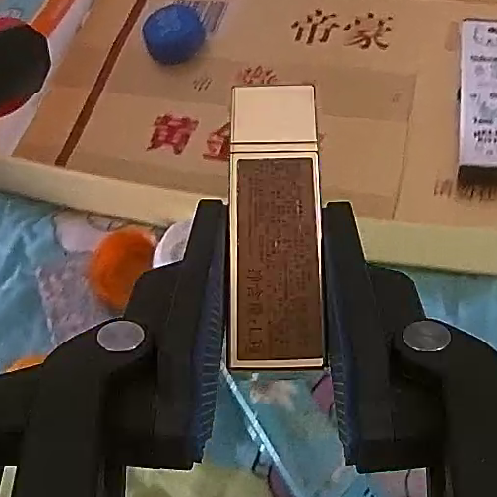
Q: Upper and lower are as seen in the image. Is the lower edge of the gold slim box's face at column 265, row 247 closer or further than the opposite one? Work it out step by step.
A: Normal (right, down, forward): [-0.07, -0.32, -0.94]
Result: closer
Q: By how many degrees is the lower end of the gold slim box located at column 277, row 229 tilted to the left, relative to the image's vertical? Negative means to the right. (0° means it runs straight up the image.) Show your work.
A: Ends: lower column 278, row 373; upper column 276, row 85
Result: 0
